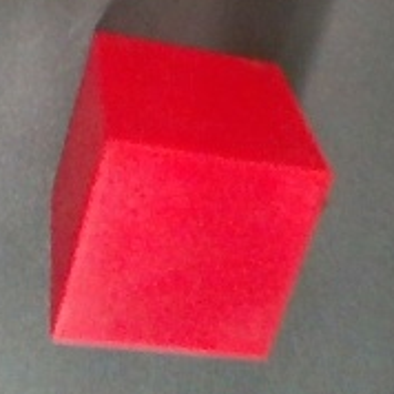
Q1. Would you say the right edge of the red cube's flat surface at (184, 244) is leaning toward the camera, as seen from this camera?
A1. Nope.

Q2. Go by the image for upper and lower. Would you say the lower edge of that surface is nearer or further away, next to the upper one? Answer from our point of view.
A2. Further away.

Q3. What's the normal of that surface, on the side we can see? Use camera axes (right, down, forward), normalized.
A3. [0.17, 0.53, -0.83]

